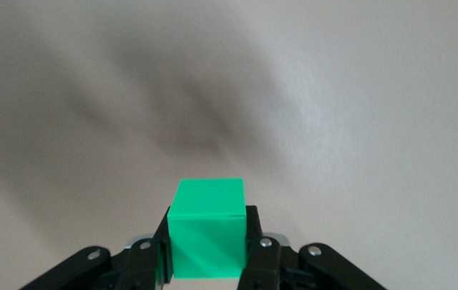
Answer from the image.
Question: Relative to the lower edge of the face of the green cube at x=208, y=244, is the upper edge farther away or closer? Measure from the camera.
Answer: closer

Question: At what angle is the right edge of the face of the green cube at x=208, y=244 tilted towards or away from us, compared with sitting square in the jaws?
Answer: 1 degree towards us

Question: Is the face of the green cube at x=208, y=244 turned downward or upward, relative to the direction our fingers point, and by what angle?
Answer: 3 degrees downward

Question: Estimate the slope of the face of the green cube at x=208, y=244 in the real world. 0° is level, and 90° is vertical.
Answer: 4 degrees

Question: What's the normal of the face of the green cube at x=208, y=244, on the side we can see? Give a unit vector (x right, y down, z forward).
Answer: x=-0.01, y=0.25, z=-0.97

